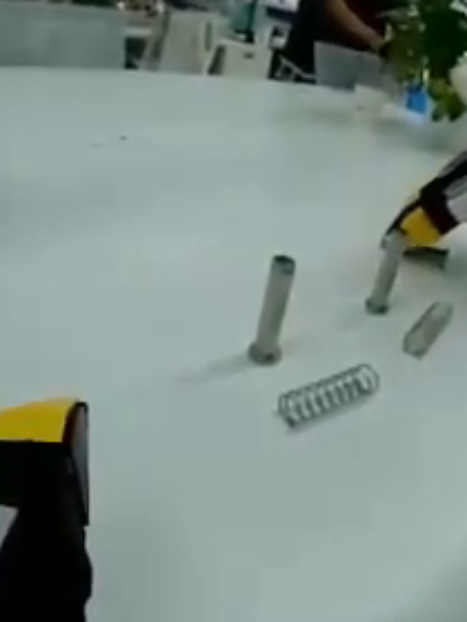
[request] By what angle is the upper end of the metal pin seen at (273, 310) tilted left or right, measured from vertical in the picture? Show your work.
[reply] Ends: upper (285, 255); lower (262, 364)
Result: Right by 12°.
